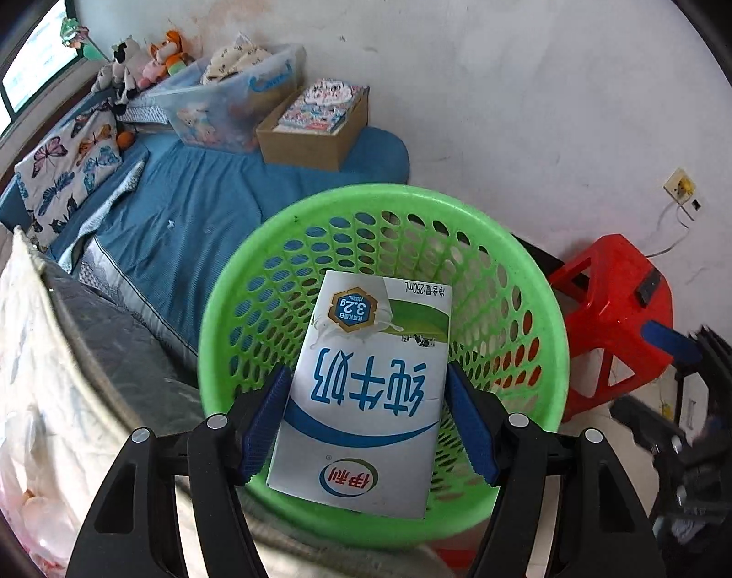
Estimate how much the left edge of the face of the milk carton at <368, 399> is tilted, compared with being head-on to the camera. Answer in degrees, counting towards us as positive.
-2

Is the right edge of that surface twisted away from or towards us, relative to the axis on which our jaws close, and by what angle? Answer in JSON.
{"direction": "towards", "degrees": 4}

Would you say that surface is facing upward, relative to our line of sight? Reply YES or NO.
YES

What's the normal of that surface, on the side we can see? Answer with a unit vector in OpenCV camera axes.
[-0.04, -0.55, -0.84]

